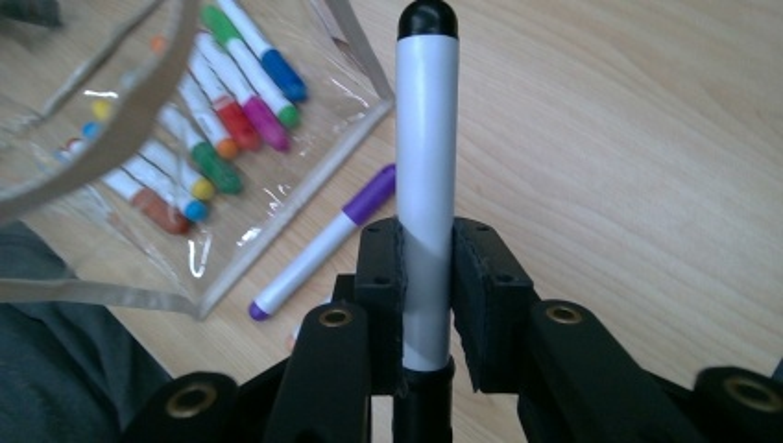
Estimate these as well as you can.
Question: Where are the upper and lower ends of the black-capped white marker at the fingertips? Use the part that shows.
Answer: x=426, y=0 and x=428, y=372

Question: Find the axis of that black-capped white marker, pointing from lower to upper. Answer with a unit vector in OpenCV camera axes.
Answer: [-0.02, -0.99, -0.12]

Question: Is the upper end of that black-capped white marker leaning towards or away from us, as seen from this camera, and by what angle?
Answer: Towards by 3 degrees.

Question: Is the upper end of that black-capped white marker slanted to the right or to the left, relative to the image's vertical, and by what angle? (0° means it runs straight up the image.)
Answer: 0 degrees.

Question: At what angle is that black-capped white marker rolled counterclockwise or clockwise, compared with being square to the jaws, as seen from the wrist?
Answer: CCW by 1 degree.

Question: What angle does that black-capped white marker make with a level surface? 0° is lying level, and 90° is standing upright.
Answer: 21 degrees.

